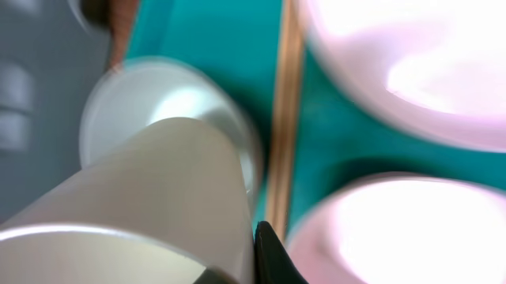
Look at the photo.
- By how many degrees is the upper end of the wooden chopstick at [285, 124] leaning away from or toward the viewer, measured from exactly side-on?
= toward by 10 deg
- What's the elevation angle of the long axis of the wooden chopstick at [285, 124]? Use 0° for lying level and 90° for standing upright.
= 2 deg
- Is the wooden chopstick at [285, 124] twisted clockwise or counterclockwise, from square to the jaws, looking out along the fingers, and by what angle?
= CW by 3 deg
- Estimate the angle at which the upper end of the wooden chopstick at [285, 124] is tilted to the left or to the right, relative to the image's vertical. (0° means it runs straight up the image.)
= right by 5 deg
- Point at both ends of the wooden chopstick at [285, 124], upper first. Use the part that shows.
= [296, 0] and [274, 240]
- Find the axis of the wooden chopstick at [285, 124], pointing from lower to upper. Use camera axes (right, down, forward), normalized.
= [0.06, -0.97, -0.22]
